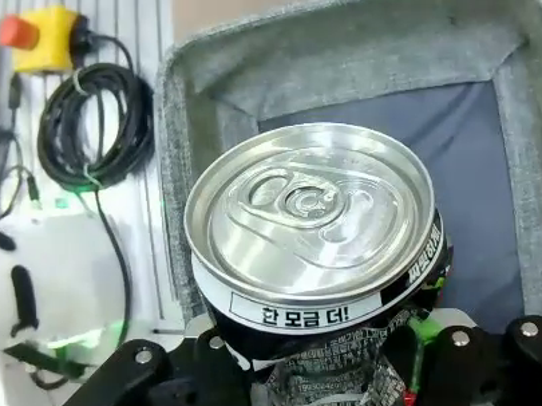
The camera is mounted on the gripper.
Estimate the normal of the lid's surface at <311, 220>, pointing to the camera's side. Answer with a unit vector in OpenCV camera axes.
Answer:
[-0.20, -0.51, -0.83]
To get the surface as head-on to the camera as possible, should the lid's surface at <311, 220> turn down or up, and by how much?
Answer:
Turn it down by 29 deg.
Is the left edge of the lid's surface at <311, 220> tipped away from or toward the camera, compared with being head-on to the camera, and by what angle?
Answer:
Away by 9 deg.
